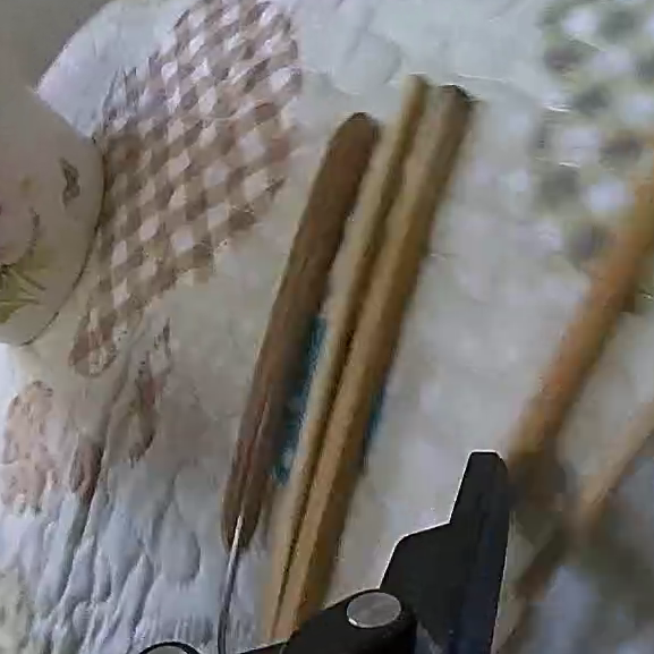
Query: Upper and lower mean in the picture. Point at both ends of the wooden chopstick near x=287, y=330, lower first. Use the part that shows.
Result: x=232, y=553 and x=361, y=113
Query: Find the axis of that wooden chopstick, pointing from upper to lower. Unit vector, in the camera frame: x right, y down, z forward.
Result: (-0.29, 0.95, -0.12)
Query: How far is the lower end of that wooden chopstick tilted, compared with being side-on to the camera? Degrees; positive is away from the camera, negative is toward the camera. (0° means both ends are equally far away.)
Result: -6
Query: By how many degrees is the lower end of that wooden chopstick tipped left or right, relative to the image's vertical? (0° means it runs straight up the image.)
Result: Left by 16°
